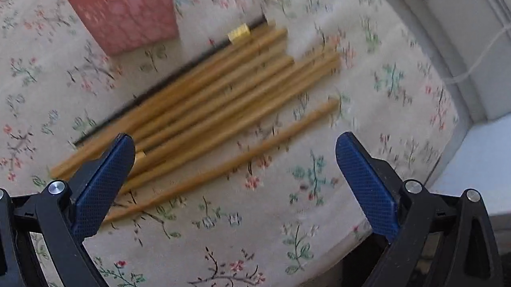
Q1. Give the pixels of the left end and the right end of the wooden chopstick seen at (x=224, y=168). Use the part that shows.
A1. (x=102, y=220) and (x=339, y=100)

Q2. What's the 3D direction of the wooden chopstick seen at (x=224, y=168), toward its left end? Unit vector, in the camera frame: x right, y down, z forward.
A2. x=-0.85, y=0.47, z=-0.22

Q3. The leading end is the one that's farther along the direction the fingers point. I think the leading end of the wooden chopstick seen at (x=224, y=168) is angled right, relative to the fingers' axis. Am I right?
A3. Yes.

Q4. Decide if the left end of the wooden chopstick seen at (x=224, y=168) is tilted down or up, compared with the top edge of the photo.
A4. Down.

